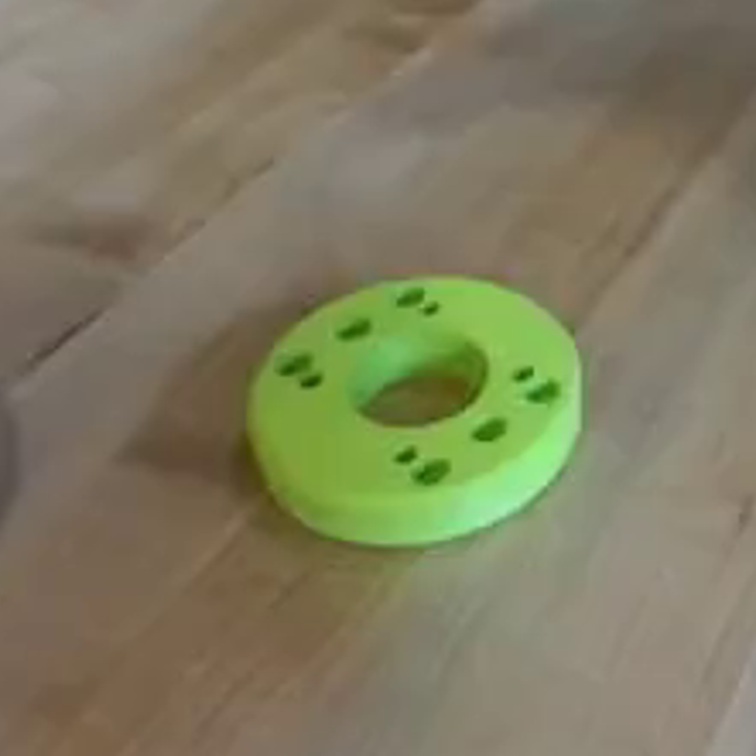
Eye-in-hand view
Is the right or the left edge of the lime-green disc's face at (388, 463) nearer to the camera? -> right
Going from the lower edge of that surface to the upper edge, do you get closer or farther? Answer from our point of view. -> farther
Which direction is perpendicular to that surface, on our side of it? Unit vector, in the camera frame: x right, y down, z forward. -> x=-0.15, y=-0.70, z=-0.70
